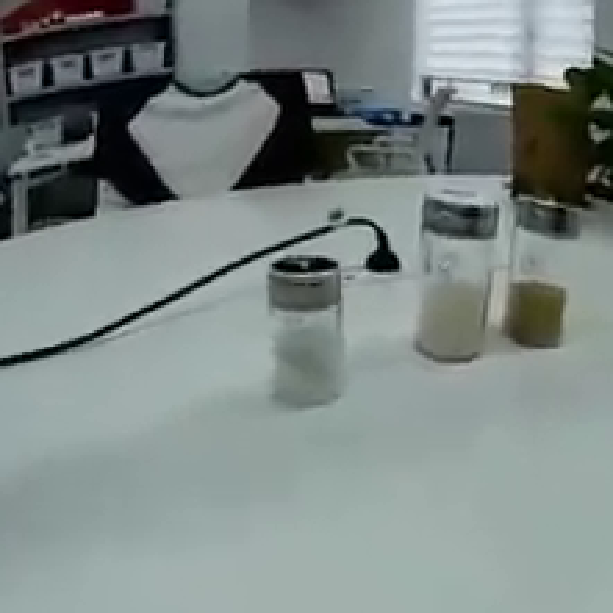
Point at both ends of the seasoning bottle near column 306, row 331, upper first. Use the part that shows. column 302, row 256 and column 310, row 406
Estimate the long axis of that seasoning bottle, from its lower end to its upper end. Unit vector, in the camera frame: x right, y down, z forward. [-0.05, -0.94, -0.35]
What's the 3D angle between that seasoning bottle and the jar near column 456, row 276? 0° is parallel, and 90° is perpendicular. 1 deg
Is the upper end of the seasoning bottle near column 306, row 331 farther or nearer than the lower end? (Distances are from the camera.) nearer
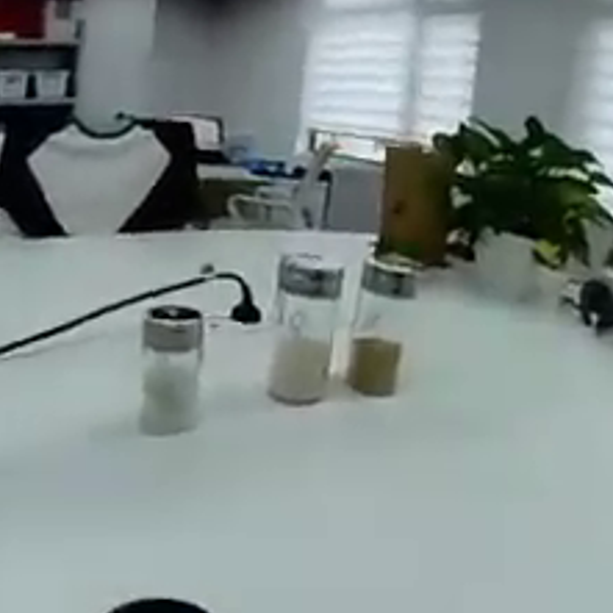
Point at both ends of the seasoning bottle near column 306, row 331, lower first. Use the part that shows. column 296, row 404 and column 316, row 258
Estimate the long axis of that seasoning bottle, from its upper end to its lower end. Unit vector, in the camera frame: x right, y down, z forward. [-0.13, 0.95, 0.27]
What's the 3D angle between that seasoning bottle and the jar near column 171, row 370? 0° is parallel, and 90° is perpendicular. 4 deg
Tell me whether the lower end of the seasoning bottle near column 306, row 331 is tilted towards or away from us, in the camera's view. away
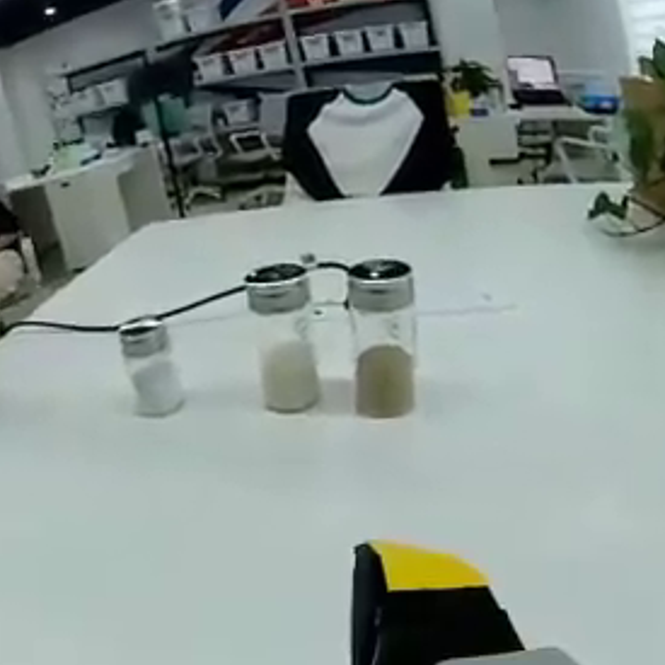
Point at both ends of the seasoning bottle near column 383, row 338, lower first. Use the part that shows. column 386, row 417 and column 377, row 259
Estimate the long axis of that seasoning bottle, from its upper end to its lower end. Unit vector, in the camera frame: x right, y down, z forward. [0.11, 0.90, 0.42]
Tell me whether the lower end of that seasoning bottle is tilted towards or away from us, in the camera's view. away
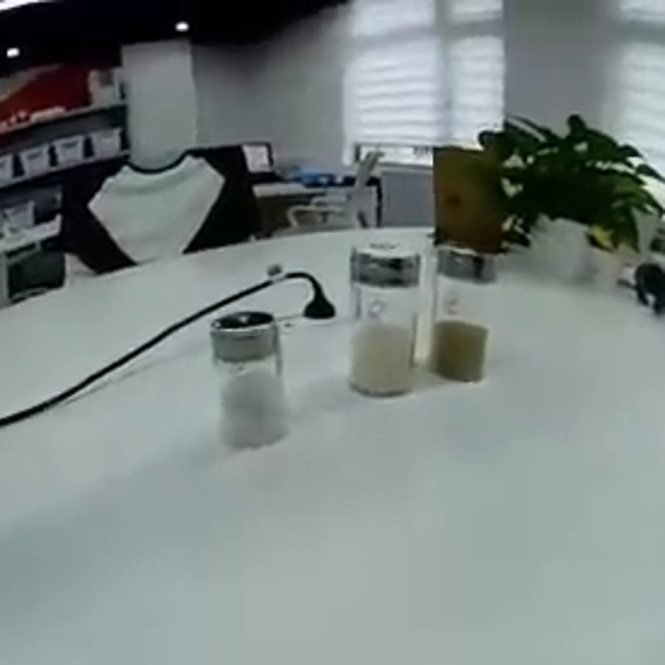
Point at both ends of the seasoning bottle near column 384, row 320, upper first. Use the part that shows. column 388, row 245 and column 380, row 396
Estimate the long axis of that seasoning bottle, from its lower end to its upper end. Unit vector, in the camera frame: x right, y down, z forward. [0.01, -0.94, -0.33]
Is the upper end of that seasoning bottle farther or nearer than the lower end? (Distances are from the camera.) nearer
